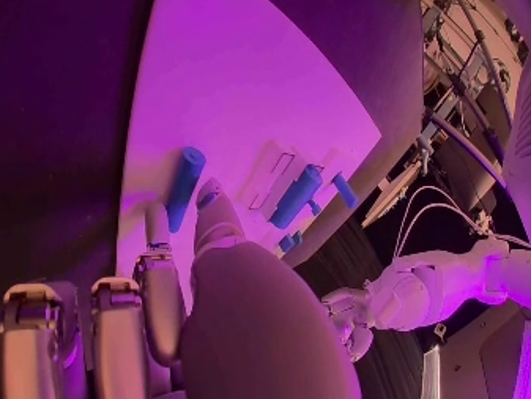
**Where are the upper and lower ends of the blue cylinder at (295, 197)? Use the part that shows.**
(317, 169) and (274, 225)

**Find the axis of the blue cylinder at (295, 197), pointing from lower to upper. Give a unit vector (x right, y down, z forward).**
[0.55, -0.65, -0.52]

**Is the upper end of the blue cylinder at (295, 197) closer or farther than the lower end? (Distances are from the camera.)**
closer

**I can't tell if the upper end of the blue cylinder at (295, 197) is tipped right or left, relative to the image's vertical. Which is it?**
right

